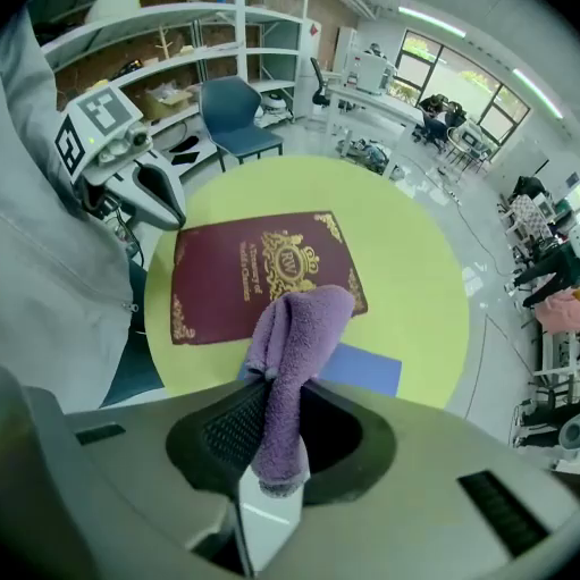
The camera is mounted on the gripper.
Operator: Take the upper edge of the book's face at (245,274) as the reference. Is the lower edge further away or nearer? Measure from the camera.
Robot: Nearer
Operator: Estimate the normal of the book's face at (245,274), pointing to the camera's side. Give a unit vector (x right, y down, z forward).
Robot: x=0.07, y=-0.34, z=-0.94
